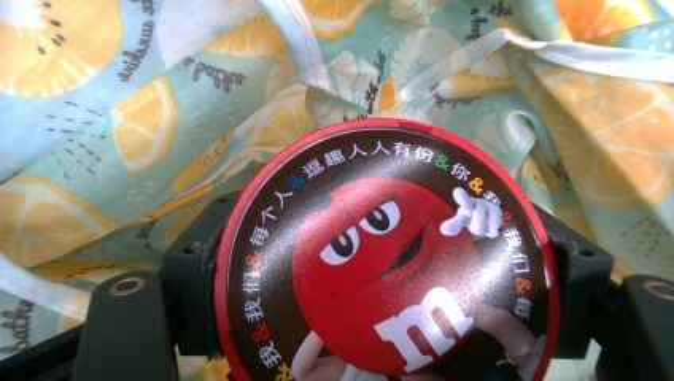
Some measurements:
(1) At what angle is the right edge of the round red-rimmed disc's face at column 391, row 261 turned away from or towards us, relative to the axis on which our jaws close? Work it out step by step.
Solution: Normal (right, down, forward): (0.01, -0.12, -0.99)
Line between the fingertips: (1.00, 0.00, 0.00)
Result: 1° away
